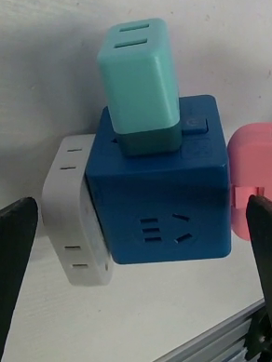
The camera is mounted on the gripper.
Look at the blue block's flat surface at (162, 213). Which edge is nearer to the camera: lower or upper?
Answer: Upper
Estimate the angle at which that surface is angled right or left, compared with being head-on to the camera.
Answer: Left by 1°
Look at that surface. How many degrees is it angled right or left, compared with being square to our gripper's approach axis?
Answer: Left by 1°
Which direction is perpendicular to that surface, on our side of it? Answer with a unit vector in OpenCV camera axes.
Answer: (-0.07, 0.65, -0.76)
